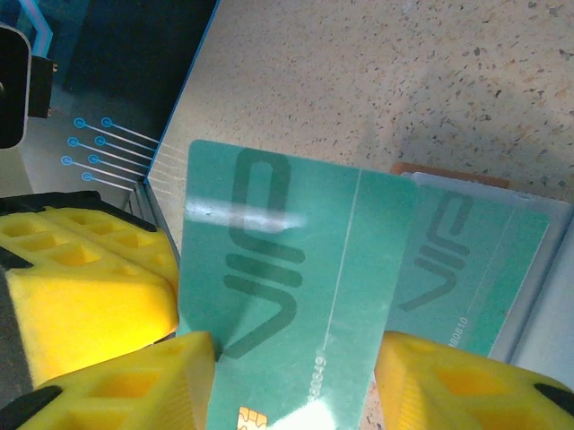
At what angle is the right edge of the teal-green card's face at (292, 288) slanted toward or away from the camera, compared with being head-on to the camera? 19° toward
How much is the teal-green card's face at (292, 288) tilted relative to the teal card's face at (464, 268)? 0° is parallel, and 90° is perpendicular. 39°
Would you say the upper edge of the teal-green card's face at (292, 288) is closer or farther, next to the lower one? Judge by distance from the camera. closer
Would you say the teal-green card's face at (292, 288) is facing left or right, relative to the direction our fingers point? left
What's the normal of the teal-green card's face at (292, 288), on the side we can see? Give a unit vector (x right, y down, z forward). [-0.31, 0.15, -0.94]
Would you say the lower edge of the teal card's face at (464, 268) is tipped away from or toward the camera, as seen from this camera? toward
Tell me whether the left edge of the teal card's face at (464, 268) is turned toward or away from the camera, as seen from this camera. away
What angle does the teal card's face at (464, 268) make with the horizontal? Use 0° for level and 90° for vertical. 5°
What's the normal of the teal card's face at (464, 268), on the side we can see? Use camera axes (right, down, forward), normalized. [-0.72, -0.27, -0.64]
